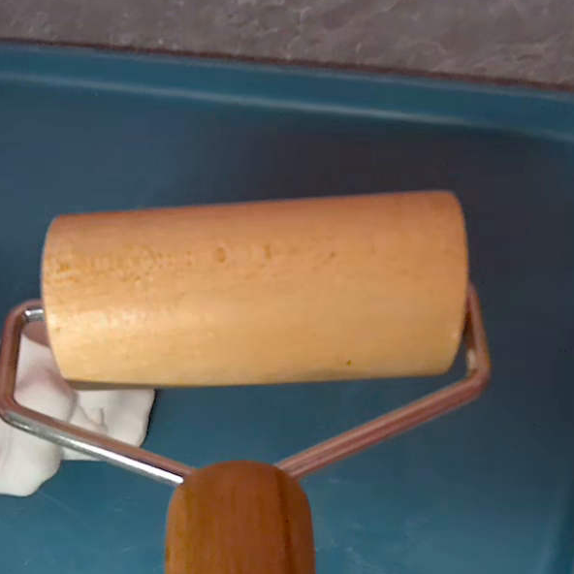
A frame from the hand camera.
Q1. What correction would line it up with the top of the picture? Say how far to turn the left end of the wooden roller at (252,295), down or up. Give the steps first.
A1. Ends: left (42,303); right (467,286)
Result: turn it 2 deg up

